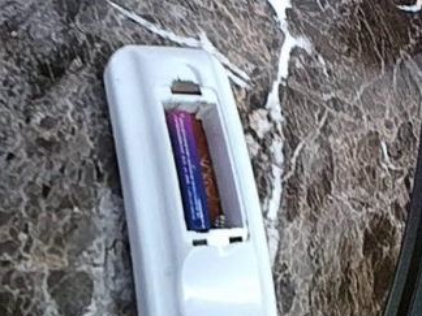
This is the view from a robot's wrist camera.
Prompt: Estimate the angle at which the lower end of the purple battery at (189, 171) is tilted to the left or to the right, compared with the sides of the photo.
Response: 11° to the right

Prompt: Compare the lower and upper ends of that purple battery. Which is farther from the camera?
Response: the upper end

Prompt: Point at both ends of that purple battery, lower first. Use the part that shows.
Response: (200, 232) and (177, 111)

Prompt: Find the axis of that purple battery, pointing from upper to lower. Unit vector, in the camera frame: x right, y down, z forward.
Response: [0.19, 0.92, -0.34]

